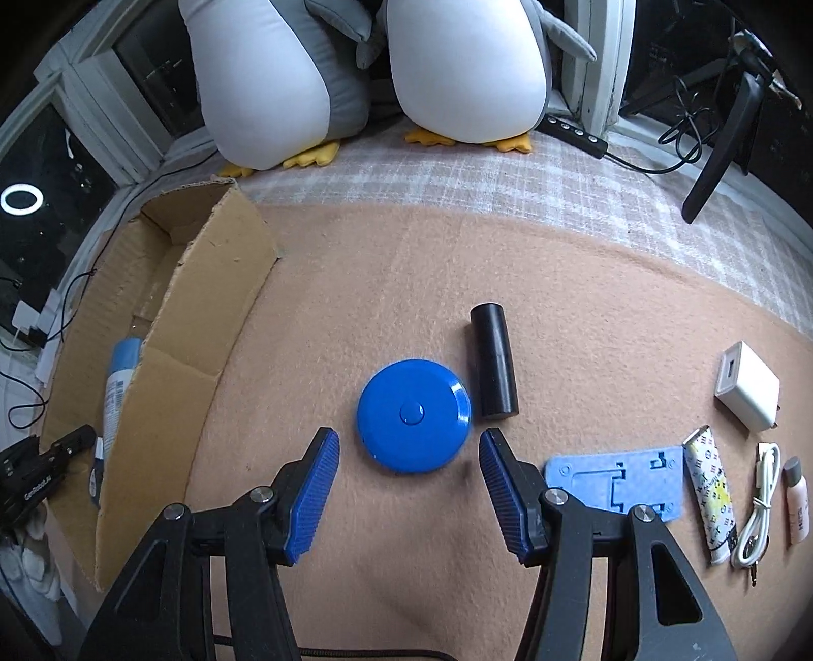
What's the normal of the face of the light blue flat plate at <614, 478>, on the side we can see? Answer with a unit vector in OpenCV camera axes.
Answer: x=-0.22, y=-0.41, z=-0.88
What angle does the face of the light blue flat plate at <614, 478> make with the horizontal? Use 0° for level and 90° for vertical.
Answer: 3 deg
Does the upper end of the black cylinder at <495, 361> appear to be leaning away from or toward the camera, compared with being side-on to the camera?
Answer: away from the camera
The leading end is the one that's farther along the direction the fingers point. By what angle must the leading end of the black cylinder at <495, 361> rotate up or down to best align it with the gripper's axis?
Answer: turn it 55 deg down
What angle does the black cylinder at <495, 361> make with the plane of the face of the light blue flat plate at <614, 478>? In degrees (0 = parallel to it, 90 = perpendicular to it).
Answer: 1 deg
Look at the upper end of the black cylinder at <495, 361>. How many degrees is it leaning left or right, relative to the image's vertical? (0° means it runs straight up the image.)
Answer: 8 deg left
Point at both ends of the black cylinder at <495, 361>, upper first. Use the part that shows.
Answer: <486, 302> and <501, 419>
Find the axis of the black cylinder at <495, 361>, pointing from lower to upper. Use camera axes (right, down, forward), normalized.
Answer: x=-0.04, y=-0.91, z=0.41
